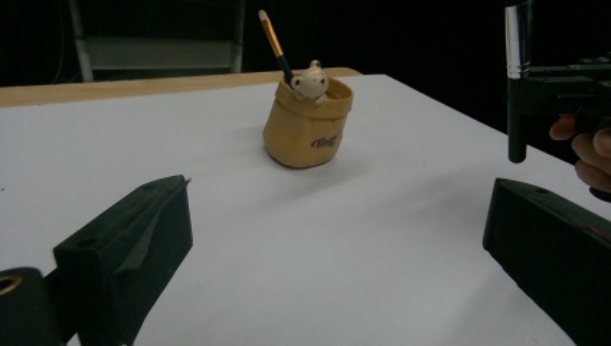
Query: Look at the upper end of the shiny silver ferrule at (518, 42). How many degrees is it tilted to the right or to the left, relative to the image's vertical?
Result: to the left by 1°
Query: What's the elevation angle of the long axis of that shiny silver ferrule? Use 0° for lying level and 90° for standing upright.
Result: 56°
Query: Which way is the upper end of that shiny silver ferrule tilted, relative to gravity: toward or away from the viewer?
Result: toward the viewer
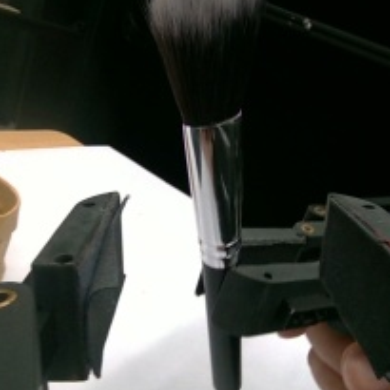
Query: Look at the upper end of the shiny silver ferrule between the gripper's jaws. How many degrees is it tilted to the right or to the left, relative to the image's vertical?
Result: to the left by 4°
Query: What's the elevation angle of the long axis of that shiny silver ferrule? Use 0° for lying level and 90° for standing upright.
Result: 61°
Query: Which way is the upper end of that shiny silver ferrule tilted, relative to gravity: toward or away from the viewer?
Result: toward the viewer
